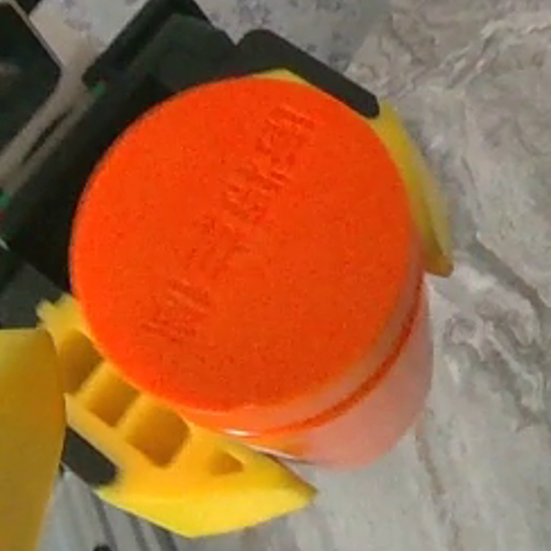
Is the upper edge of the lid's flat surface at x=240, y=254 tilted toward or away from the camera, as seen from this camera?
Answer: Away.
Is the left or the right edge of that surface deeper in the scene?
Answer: Left.
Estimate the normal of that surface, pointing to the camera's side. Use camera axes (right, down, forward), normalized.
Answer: [-0.14, -0.22, -0.97]
